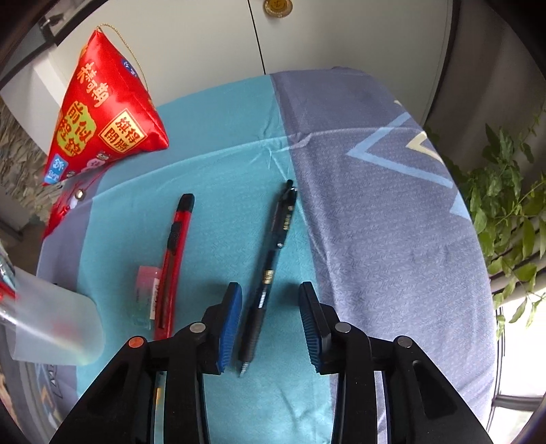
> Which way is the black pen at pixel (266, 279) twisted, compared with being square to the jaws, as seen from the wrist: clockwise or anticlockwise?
clockwise
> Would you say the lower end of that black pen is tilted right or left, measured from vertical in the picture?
left
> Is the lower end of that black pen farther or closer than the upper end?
closer
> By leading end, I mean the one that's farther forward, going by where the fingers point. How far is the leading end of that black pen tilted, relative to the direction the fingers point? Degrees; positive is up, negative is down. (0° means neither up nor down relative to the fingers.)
53
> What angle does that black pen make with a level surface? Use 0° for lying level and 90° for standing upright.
1 deg
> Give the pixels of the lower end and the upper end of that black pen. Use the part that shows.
(239, 376) and (292, 180)
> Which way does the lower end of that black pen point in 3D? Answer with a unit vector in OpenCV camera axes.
(-0.25, 0.87, -0.42)
